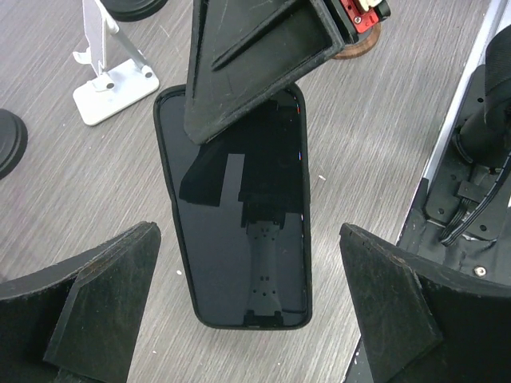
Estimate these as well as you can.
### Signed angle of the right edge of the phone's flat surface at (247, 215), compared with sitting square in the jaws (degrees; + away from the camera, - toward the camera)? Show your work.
Normal (right, down, forward): (-0.10, 0.33, -0.94)
Line between the fingertips: (1.00, 0.00, 0.01)
Result: -6

